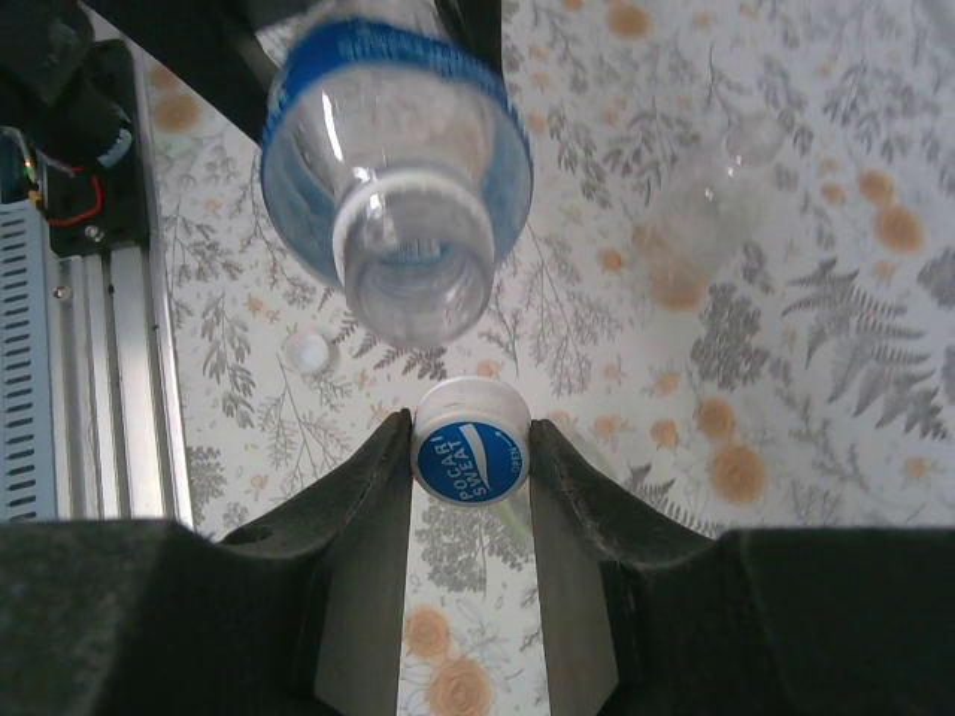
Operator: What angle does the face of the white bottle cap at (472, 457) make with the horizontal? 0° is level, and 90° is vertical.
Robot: 46°
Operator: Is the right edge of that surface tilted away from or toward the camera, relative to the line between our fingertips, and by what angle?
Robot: 0°
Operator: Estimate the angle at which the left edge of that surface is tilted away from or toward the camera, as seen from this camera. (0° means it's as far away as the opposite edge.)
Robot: Away by 1°
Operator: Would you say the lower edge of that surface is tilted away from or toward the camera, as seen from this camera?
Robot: Away
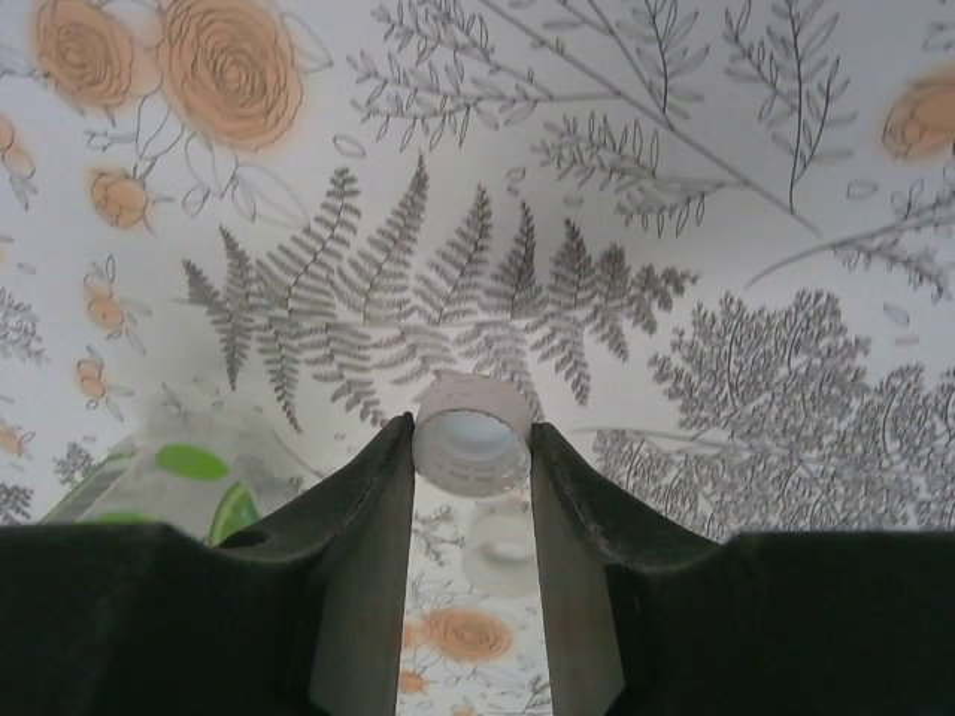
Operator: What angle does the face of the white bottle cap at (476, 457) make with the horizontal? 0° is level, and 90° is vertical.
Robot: 20°
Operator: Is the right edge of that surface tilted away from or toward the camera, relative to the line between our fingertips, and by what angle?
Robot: 0°
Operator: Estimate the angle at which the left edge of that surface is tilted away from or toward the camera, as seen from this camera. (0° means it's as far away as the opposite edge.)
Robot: Away by 1°
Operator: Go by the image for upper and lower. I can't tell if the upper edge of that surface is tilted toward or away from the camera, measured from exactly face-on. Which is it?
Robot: Toward
